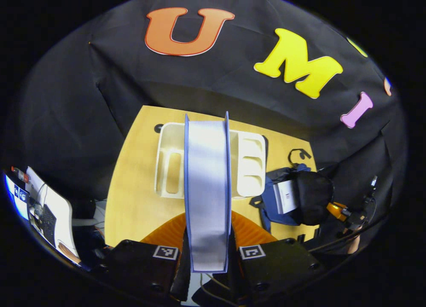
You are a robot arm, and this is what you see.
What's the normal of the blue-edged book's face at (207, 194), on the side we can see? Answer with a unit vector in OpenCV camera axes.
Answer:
(0.03, -0.22, -0.98)
